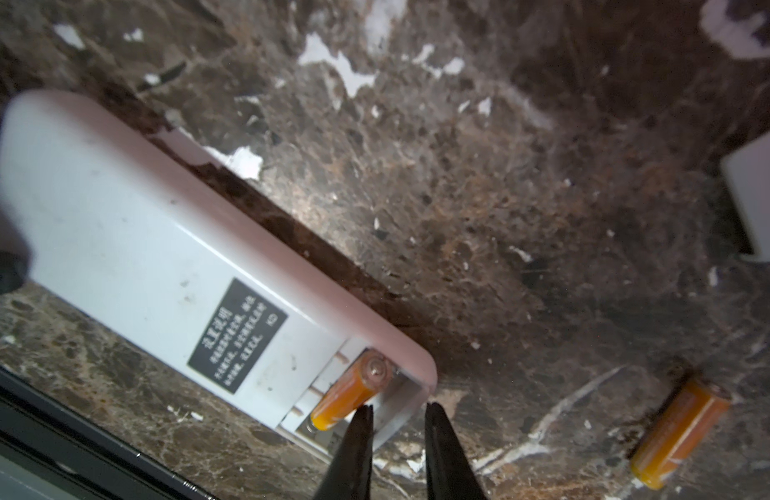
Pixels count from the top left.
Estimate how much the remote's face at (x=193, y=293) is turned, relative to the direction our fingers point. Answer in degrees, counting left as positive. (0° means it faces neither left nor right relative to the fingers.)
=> 4
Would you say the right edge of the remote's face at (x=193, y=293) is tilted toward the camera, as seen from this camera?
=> yes
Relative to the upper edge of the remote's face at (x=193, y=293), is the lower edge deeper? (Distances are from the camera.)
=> yes
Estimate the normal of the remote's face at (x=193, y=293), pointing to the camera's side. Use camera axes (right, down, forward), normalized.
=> x=-0.10, y=0.32, z=-0.94
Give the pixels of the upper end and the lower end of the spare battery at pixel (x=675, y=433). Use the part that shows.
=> (x=713, y=384) and (x=639, y=481)
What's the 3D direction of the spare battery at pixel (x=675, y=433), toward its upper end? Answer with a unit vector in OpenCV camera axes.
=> x=0.19, y=-0.92, z=-0.34
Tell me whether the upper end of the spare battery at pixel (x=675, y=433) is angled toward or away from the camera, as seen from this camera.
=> toward
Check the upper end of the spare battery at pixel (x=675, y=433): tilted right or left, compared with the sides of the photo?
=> right
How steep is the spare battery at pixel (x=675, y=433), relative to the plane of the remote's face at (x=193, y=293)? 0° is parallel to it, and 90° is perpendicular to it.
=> 0 degrees
